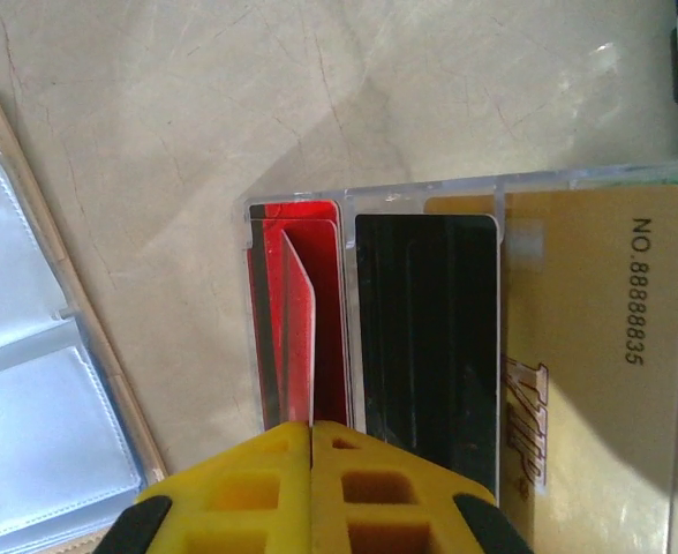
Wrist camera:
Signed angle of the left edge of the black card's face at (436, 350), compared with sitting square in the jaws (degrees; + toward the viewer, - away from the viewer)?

-56

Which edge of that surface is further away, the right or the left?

the left edge

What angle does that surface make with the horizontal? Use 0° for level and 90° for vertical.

61°

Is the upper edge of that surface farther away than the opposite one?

no

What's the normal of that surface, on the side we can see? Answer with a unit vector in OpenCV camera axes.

[-0.79, 0.15, -0.59]

